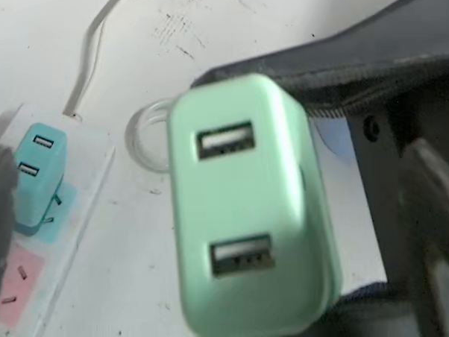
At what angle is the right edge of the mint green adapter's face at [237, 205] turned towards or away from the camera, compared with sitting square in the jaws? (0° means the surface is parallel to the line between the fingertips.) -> 14 degrees towards the camera
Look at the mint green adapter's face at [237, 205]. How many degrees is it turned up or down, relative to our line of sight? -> 3 degrees down
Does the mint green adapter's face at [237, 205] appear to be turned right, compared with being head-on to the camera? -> no
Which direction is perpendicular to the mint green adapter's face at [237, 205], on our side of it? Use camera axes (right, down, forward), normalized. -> (-0.20, 0.01, -0.98)
